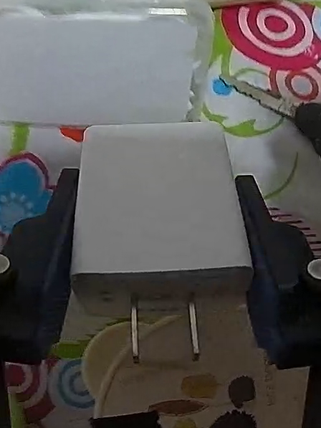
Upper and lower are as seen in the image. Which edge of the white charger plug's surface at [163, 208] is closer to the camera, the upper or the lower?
the lower edge
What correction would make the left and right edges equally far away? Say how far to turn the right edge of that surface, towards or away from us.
turn it 1° towards us
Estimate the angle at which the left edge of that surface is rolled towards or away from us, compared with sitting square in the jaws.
1° away from us
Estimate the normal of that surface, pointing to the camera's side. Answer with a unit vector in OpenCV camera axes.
x=0.01, y=-0.56, z=-0.83
